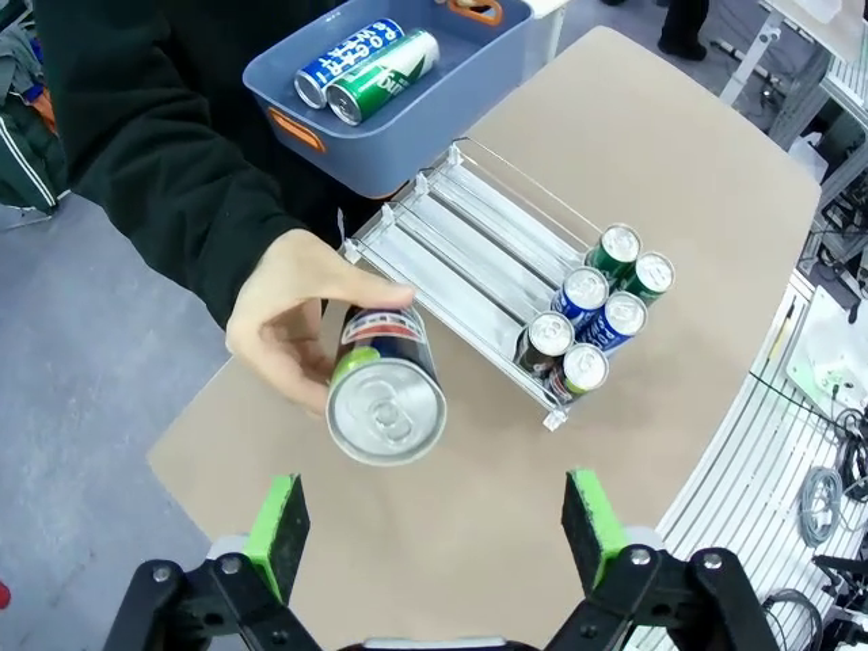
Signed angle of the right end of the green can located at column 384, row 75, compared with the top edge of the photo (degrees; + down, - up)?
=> -36
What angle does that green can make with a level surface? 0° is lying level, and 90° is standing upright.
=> 1°
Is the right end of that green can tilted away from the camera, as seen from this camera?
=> yes
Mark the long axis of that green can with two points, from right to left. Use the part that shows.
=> column 436, row 39 and column 335, row 113
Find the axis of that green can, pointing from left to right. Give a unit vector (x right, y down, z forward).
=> x=0.64, y=-0.72, z=0.26
